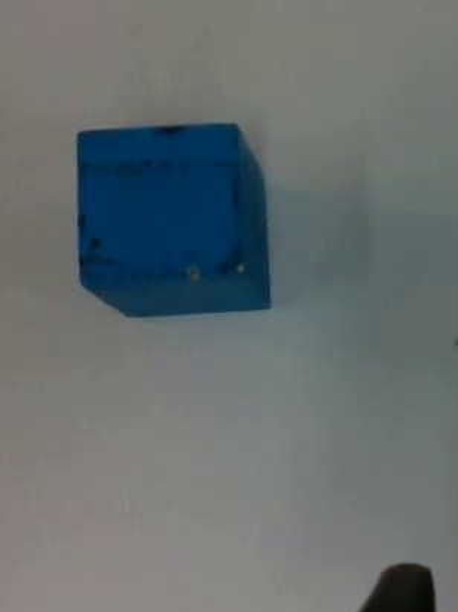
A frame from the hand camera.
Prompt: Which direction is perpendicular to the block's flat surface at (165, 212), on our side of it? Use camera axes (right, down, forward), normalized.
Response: (-0.21, -0.23, -0.95)

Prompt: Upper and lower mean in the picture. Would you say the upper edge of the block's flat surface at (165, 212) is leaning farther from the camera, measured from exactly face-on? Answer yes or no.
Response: Yes.

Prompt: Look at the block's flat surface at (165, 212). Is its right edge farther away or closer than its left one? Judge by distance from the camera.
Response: Closer.

